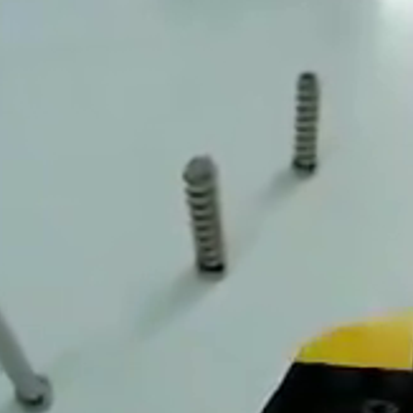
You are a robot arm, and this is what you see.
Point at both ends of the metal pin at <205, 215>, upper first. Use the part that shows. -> <197, 155> and <214, 275>
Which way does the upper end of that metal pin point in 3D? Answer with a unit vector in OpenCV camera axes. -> [-0.09, -0.78, -0.62]
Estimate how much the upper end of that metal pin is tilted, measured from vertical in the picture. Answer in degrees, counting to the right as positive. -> -8
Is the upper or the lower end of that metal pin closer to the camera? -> The upper end
